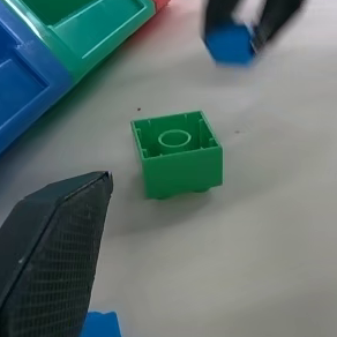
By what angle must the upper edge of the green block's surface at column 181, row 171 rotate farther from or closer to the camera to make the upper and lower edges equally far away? Turn it farther from the camera by 37°
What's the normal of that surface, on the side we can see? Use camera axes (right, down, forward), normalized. (0.12, 0.58, -0.80)
